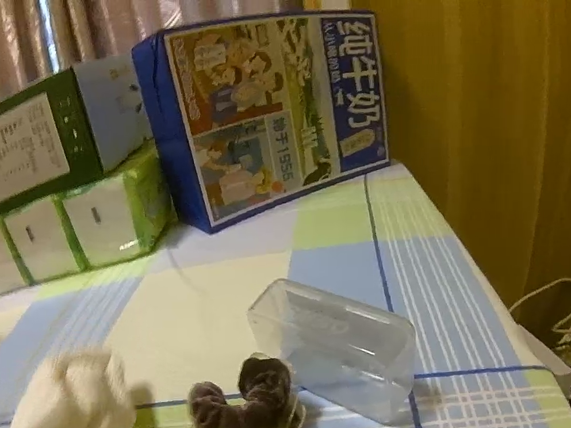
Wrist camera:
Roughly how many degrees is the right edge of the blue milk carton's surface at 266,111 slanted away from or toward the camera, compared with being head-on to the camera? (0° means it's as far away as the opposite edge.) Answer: 33° away
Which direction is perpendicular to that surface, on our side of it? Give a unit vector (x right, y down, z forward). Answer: (0.58, 0.20, -0.79)
